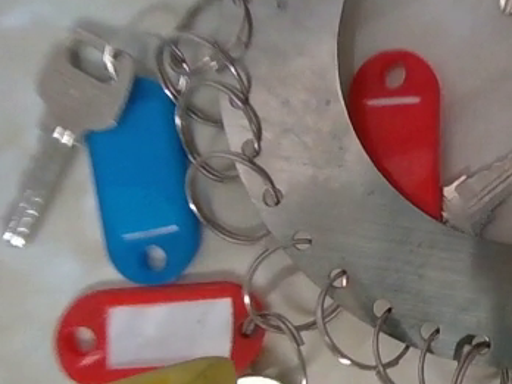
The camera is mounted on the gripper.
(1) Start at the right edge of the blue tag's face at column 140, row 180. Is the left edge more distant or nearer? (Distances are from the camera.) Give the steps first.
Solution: Normal (right, down, forward): x=-0.37, y=-0.01, z=-0.93
Result: more distant
